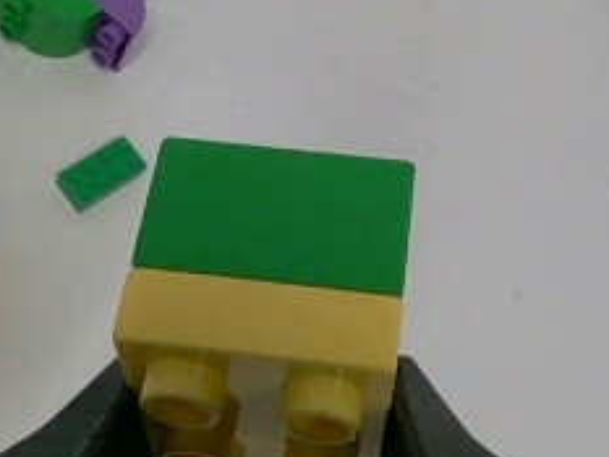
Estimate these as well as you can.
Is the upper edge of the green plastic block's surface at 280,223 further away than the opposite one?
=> yes
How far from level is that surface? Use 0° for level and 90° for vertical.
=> 26°
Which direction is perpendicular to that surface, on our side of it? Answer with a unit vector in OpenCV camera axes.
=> x=-0.02, y=-0.56, z=-0.83
